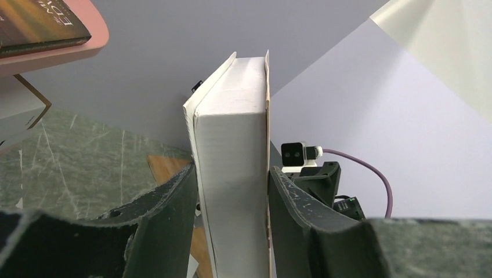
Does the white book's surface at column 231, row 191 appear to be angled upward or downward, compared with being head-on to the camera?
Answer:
down
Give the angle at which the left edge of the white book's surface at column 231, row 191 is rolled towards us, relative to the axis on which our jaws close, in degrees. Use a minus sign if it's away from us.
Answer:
0
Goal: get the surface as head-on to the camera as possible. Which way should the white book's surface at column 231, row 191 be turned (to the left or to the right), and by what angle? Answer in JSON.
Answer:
{"turn": "right", "degrees": 4}
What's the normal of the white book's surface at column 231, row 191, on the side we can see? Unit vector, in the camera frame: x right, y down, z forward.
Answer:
[-0.01, 0.43, -0.90]
